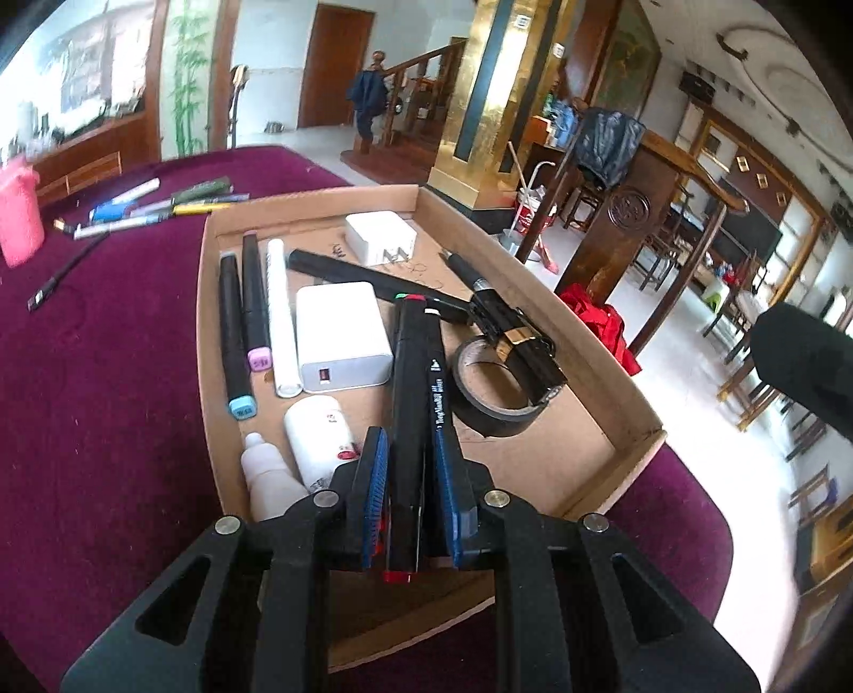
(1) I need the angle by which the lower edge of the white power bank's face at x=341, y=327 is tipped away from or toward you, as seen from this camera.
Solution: 43° toward
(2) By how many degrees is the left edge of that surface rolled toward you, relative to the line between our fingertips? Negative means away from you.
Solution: 7
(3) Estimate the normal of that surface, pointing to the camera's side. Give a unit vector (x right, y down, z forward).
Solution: (0.18, -0.64, -0.75)
